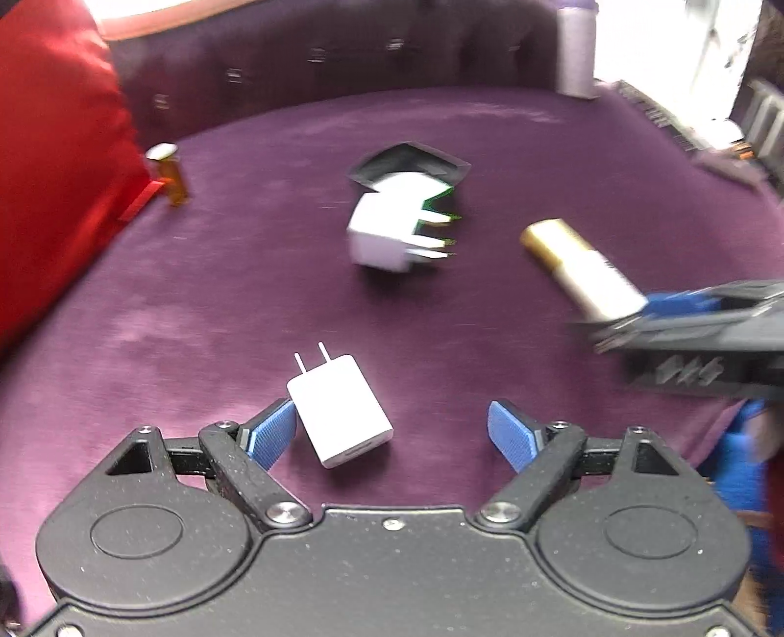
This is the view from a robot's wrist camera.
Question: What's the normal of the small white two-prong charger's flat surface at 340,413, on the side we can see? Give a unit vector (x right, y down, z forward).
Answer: x=0.02, y=-0.56, z=-0.83

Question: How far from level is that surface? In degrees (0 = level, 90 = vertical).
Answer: 1 degree

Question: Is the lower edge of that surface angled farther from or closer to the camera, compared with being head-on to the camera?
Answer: Closer

